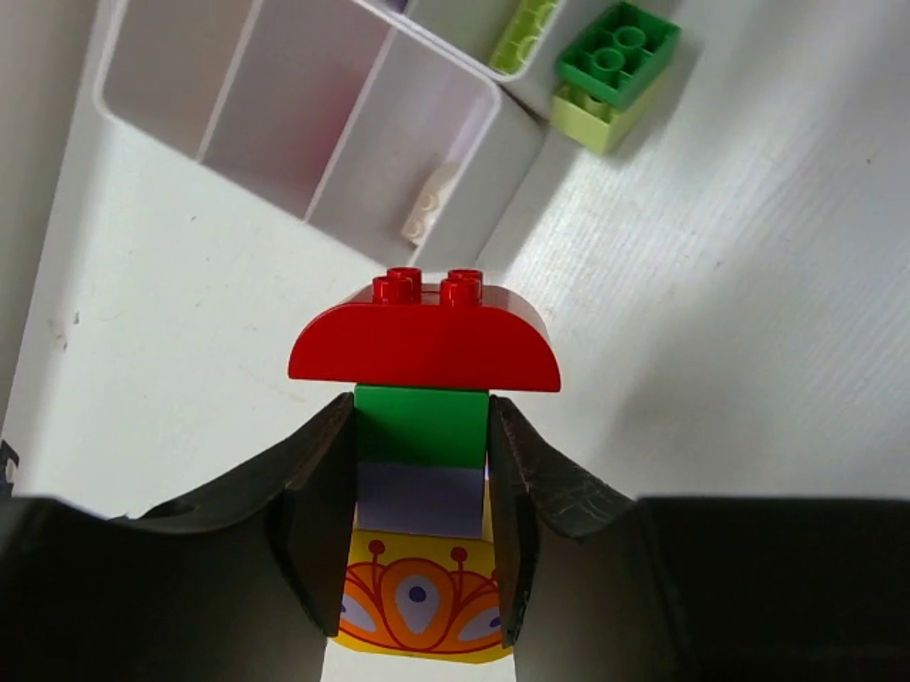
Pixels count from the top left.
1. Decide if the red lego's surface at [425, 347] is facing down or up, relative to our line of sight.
Down
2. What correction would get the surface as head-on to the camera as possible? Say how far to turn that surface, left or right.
Turn it 8 degrees right
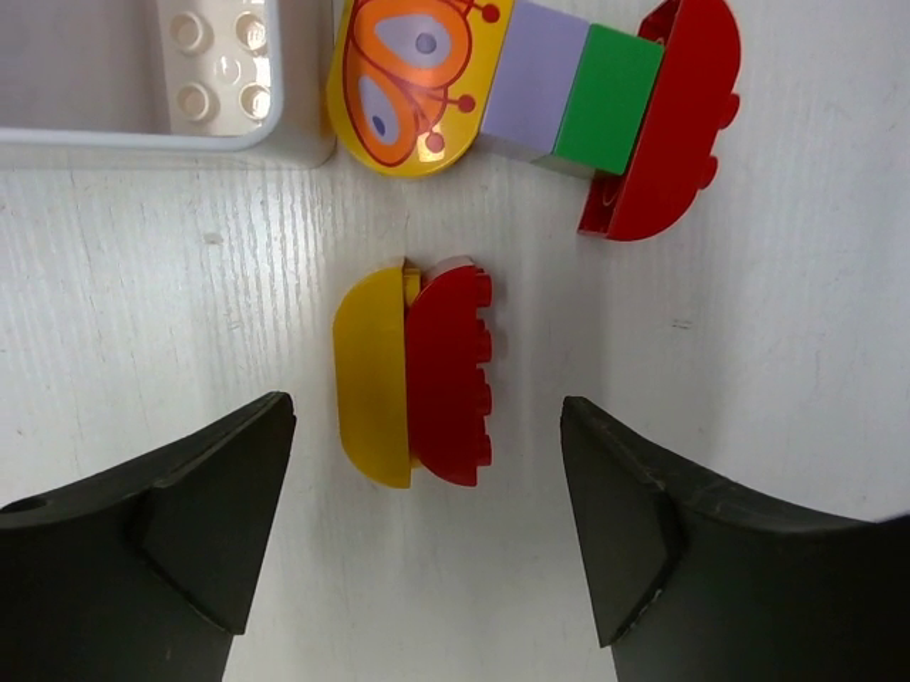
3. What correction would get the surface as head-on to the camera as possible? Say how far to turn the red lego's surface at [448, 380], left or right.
Turn it 5 degrees left
